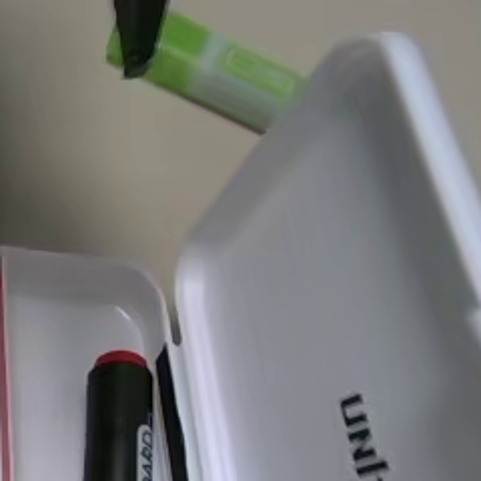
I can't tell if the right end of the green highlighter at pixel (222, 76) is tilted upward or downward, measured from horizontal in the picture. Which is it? down
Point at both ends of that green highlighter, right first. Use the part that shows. (290, 109) and (154, 43)
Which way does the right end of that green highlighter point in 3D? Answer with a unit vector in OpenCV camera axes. (0.88, 0.45, 0.14)
